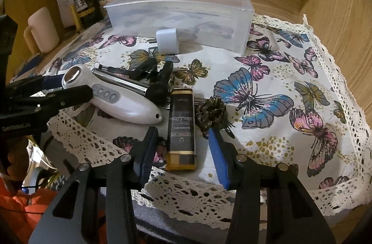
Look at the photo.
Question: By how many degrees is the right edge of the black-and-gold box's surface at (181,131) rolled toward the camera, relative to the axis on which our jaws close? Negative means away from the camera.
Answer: 5

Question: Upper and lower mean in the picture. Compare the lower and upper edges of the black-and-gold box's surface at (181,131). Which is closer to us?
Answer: the lower edge

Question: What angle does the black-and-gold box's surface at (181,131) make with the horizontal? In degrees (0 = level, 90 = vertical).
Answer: 4 degrees

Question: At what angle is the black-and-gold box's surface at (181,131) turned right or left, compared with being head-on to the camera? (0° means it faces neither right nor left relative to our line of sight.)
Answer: left by 6 degrees

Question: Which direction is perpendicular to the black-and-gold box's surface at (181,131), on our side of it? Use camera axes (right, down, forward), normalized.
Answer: [-0.07, -0.44, -0.89]

